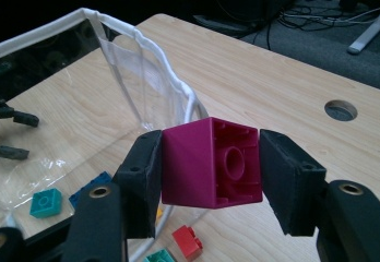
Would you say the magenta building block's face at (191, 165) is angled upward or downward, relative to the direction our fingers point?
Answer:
Up.
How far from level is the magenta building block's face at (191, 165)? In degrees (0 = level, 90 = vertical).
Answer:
42°.
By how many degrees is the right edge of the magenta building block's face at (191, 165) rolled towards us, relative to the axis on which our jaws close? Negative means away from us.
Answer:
38
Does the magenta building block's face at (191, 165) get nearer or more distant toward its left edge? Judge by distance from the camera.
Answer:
More distant.
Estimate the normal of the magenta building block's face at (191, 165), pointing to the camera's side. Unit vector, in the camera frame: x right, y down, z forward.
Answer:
(-0.61, -0.09, -0.78)
